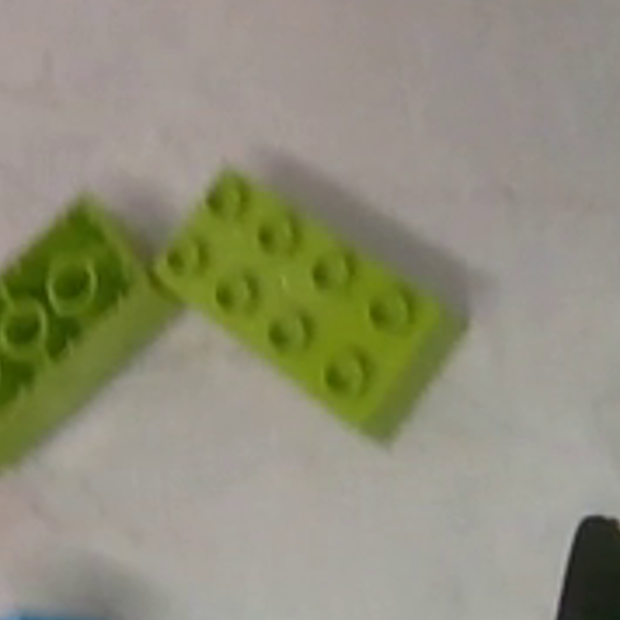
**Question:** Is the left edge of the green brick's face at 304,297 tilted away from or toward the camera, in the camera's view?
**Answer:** Away

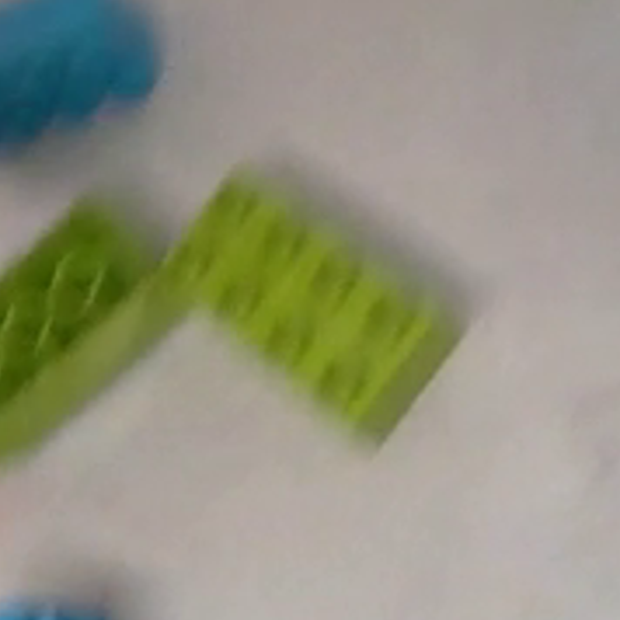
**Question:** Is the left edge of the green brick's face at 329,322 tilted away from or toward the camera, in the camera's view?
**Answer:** Away

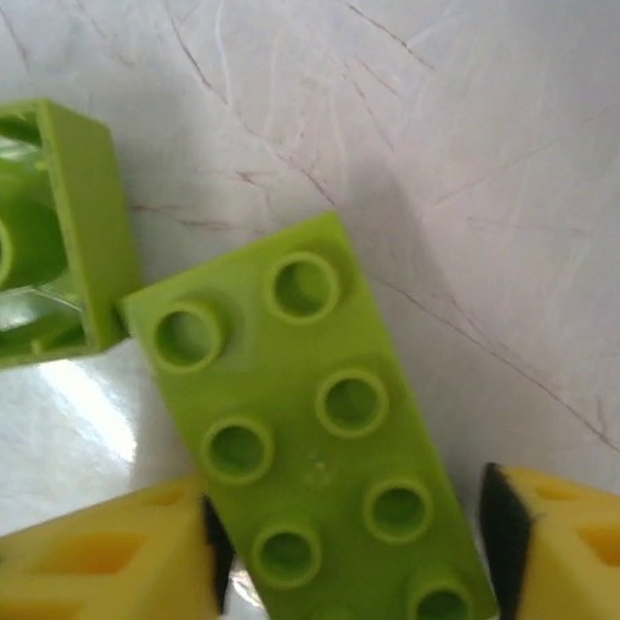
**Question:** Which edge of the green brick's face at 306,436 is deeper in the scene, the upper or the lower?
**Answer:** Lower

